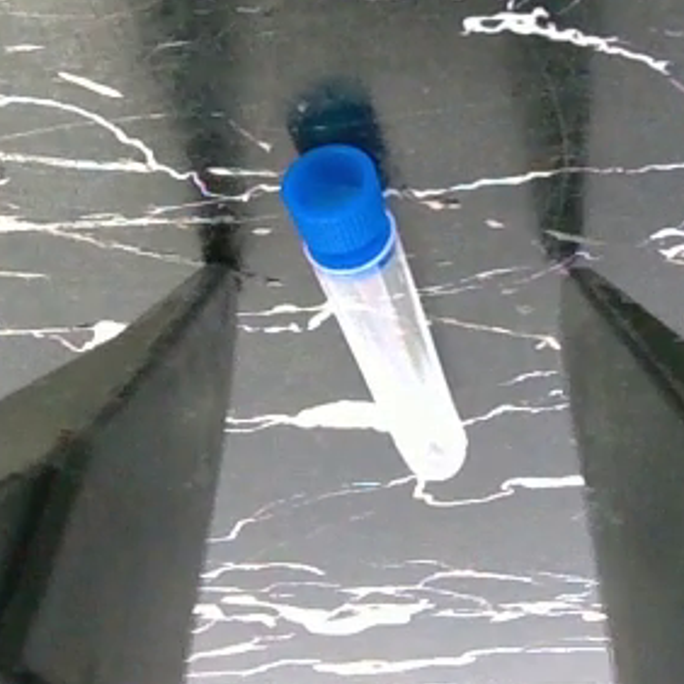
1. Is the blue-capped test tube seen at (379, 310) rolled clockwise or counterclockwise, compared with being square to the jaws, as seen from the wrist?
CCW.
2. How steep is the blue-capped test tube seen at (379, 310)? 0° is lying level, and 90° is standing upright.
2°.
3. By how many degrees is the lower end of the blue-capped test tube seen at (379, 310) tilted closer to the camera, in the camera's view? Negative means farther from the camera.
-60
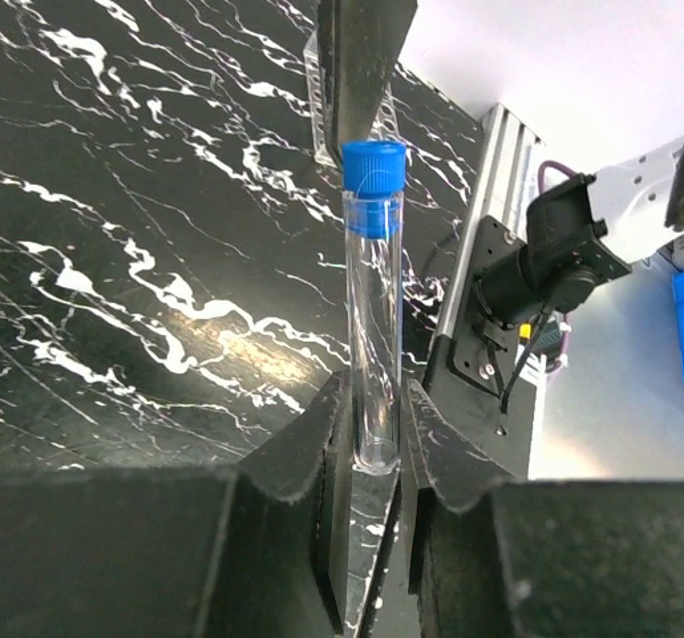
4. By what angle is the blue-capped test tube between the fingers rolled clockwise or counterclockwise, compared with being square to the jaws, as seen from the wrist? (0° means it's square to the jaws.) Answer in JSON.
{"direction": "CCW", "degrees": 1}
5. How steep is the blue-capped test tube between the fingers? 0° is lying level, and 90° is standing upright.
43°.
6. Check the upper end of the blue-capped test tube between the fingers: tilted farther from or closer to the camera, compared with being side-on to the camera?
Closer.
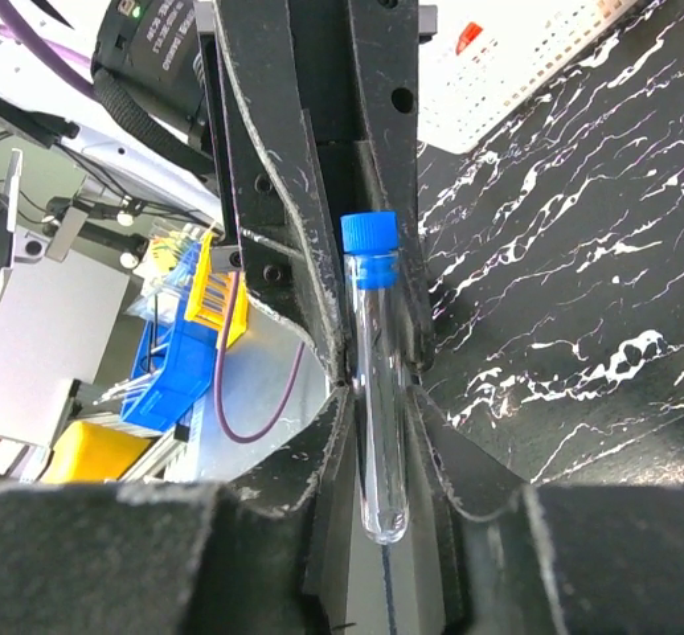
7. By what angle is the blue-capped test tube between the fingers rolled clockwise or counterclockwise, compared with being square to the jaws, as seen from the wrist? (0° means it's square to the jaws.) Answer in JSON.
{"direction": "CCW", "degrees": 3}
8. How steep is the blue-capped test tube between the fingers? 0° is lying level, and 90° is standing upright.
34°.
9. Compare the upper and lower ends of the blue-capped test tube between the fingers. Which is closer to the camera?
Upper.
